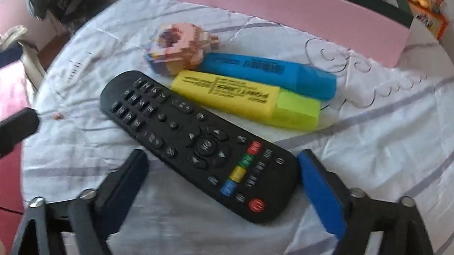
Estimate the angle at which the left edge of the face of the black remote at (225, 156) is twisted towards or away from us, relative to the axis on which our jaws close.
5 degrees away
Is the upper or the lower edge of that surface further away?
Upper
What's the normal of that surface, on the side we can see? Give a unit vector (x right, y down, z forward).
x=-0.05, y=-0.44, z=-0.90
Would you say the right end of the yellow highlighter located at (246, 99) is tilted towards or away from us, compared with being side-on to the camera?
Towards
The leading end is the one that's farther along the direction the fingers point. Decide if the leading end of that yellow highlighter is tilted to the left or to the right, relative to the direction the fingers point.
Left
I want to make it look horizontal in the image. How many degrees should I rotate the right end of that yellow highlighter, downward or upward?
Turn it 15 degrees up
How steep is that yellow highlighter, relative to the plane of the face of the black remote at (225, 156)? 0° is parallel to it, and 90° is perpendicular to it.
3 degrees
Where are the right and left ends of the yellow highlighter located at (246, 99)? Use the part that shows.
(318, 118) and (172, 79)
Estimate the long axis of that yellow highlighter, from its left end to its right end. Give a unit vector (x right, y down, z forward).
x=0.92, y=0.29, z=-0.26
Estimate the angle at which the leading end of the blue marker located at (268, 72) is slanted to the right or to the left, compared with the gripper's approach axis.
65 degrees left
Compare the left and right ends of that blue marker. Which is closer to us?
Right
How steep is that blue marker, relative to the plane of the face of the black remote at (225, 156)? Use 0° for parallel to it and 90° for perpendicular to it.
6 degrees
